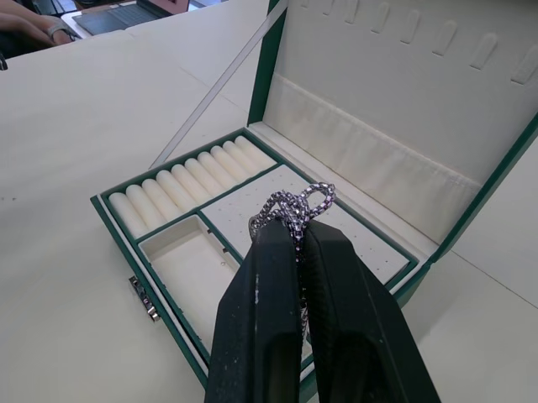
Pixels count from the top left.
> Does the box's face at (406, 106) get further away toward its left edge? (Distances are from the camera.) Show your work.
Normal (right, down, forward): x=-0.75, y=0.26, z=-0.61
Result: Yes
